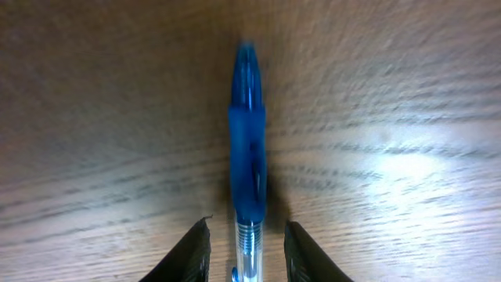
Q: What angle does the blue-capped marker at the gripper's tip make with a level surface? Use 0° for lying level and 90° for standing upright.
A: 5 degrees
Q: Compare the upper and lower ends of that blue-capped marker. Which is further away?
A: the lower end
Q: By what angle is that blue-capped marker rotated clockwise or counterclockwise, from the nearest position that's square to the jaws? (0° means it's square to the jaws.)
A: counterclockwise by 1 degree
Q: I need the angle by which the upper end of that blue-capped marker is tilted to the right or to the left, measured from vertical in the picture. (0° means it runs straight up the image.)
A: to the left by 1 degree
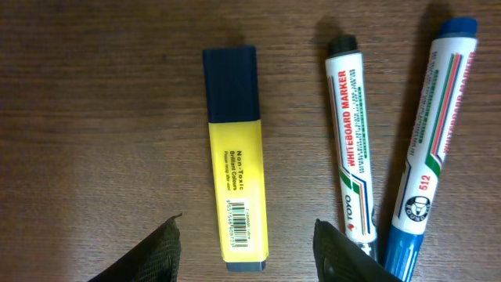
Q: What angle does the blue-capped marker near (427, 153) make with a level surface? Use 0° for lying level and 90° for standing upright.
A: 1 degree
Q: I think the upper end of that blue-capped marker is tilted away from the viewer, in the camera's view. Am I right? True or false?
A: false
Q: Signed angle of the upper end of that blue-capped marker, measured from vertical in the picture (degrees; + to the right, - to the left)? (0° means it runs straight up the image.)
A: 15
